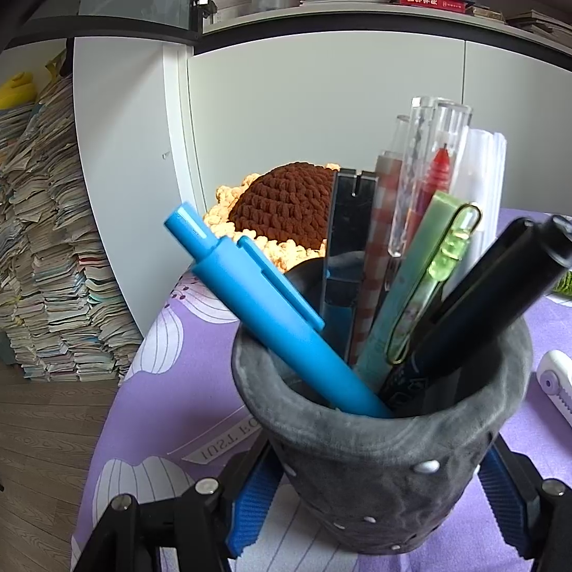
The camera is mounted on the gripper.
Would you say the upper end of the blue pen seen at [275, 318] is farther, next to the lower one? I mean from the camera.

no

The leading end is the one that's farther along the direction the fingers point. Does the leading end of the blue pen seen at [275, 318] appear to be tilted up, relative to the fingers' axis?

no

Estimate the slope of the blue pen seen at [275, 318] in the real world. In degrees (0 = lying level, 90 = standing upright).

60 deg

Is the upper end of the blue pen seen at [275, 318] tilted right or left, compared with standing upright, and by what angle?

29 deg left

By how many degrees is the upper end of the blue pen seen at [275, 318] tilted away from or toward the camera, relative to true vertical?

8 deg away from the camera

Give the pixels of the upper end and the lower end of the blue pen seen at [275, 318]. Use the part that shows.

[177, 207] and [382, 423]

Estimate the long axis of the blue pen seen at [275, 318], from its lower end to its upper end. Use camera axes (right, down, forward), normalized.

x=-0.62, y=-0.71, z=-0.33

